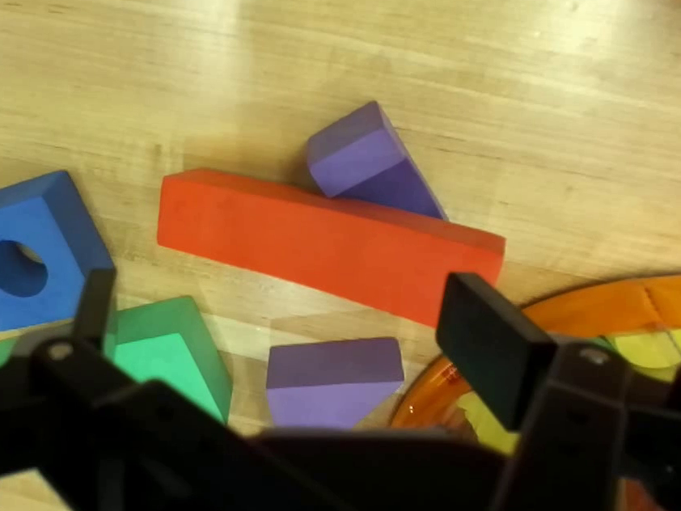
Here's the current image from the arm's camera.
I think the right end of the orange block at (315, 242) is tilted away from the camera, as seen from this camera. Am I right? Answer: no
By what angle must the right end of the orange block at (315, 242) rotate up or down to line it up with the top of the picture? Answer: turn it 15 deg up
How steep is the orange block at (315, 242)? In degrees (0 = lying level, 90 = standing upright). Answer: 17 deg
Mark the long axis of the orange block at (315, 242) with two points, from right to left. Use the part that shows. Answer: (494, 291) and (159, 199)
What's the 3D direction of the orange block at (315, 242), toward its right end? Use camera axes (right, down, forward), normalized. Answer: (0.95, 0.27, -0.13)
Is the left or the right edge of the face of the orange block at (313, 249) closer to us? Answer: right
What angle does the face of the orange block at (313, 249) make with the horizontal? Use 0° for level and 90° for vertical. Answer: 18 deg
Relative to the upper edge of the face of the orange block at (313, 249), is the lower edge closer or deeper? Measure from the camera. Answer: deeper
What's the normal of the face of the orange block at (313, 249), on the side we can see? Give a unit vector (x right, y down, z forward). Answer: (-0.22, 0.36, -0.91)
